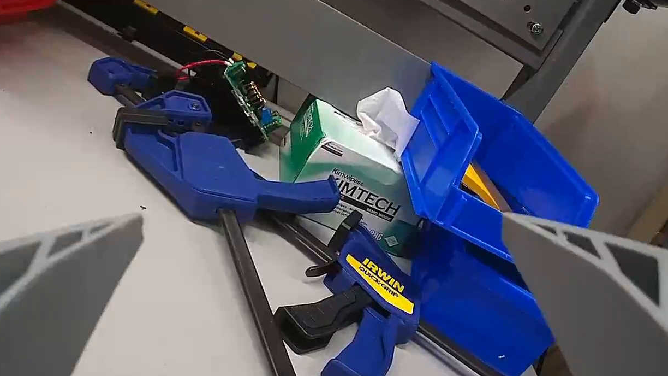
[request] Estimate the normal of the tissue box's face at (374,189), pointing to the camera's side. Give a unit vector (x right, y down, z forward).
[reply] x=0.14, y=0.41, z=-0.90
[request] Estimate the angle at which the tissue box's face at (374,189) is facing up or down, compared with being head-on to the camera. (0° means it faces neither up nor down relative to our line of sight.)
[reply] 25 deg down
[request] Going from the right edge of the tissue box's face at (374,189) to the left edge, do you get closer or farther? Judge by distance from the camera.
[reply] closer
